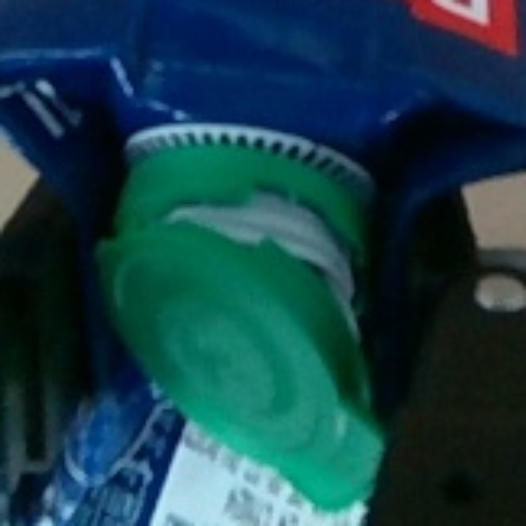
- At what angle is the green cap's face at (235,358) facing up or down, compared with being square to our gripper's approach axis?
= 16° down
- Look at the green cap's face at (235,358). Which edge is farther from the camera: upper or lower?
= The lower edge
